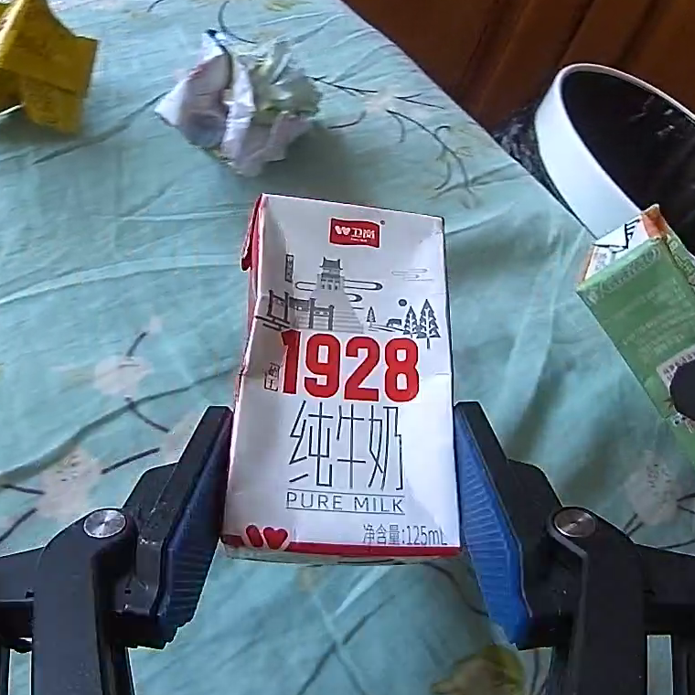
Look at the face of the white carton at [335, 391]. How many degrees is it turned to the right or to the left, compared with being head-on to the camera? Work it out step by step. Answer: Normal (right, down, forward): (0.17, -0.43, -0.89)
Result: to the right by 9°
